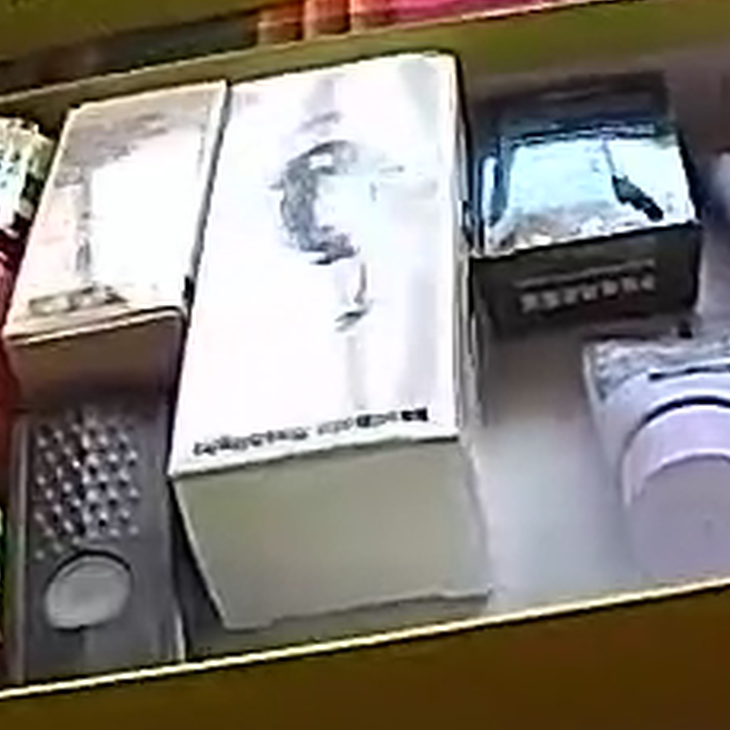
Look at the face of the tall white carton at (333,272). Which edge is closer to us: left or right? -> right
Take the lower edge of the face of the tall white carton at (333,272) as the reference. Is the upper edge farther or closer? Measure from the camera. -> farther
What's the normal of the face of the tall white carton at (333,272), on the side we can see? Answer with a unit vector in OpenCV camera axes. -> (-0.17, -0.78, -0.61)
